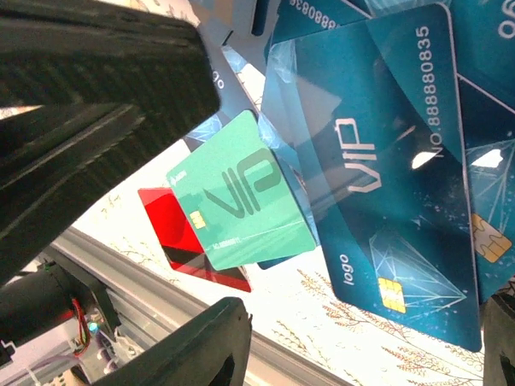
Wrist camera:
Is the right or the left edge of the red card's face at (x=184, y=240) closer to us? Right
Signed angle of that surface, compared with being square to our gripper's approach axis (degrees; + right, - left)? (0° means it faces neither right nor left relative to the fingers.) -34
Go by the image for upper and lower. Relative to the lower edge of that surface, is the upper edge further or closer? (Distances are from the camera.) Closer
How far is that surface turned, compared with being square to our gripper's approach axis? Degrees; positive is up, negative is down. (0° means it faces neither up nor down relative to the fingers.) -1
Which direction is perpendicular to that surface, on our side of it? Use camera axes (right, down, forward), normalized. [-0.75, 0.38, -0.53]
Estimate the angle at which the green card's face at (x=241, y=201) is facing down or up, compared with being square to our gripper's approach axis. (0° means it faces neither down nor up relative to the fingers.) 0°
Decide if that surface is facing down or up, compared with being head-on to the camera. Down
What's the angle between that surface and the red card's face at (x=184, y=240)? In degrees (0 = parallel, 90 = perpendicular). 0°
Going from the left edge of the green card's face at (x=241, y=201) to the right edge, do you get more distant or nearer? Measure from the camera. Nearer
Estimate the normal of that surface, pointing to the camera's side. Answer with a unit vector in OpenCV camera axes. [-0.76, 0.38, -0.53]
